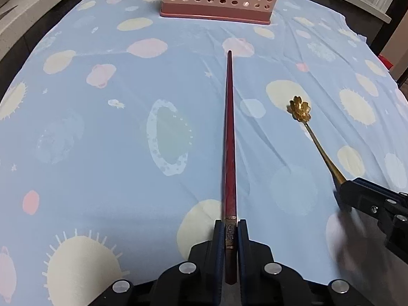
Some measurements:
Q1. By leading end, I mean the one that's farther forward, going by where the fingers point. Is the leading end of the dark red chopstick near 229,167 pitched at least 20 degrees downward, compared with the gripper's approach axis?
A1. Nope

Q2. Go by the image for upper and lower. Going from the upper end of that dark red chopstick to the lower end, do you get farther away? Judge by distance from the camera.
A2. Nope

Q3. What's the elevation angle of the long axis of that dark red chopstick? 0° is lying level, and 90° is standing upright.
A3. 3 degrees

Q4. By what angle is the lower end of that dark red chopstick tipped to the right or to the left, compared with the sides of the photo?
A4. 0 degrees

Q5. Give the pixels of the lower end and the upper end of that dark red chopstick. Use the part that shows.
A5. 230,284 and 229,51

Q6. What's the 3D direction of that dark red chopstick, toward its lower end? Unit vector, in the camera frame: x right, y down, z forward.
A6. x=-0.06, y=0.82, z=-0.58

